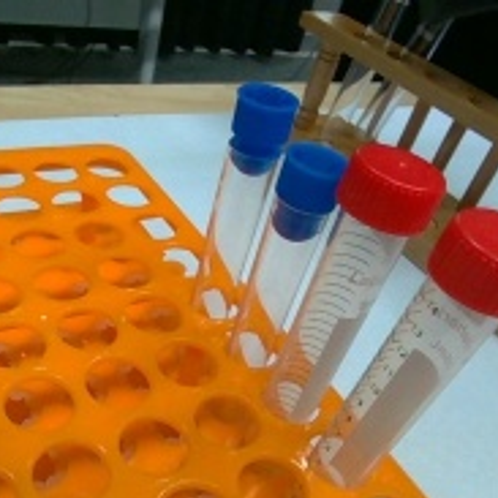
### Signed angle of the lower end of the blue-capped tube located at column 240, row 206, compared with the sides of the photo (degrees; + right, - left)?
-15

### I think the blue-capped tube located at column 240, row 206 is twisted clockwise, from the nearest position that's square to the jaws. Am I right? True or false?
true

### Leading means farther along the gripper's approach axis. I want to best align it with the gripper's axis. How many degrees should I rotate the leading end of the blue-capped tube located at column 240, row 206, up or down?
turn it 60 degrees up

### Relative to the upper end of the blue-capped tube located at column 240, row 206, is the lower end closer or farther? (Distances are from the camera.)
farther

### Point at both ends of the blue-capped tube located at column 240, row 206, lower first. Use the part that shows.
column 210, row 318 and column 273, row 86

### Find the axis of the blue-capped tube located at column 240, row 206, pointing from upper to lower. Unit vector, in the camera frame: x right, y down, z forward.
[-0.22, 0.76, 0.61]

